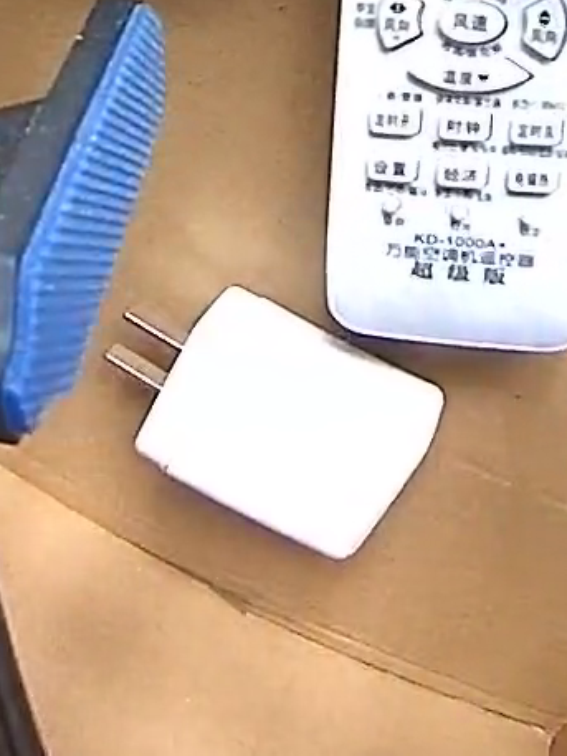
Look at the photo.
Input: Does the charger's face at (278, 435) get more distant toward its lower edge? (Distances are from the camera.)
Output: Yes.
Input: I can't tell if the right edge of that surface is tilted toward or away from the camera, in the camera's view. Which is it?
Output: Toward.
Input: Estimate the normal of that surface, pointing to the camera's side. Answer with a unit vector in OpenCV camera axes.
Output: [-0.24, 0.42, -0.88]
